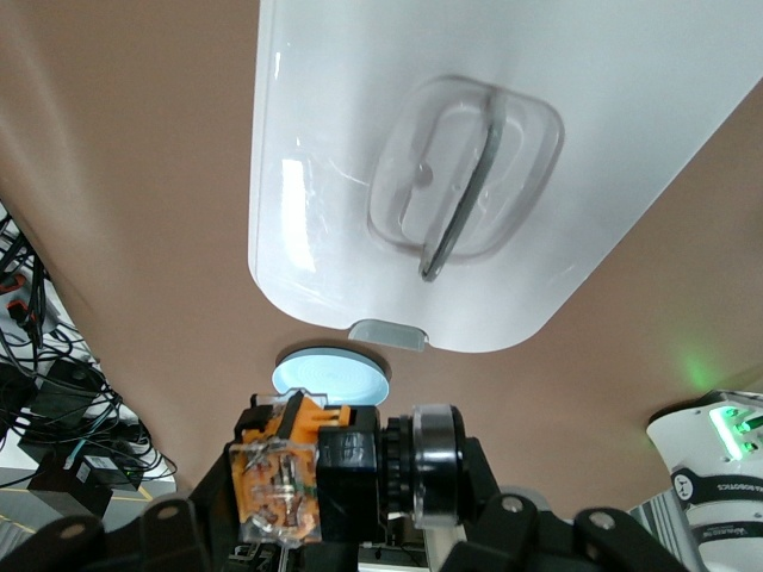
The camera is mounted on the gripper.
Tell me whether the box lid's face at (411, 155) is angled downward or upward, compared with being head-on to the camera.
Down

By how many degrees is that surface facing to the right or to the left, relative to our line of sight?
0 degrees

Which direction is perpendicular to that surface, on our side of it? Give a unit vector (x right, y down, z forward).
x=-0.04, y=0.74, z=-0.67

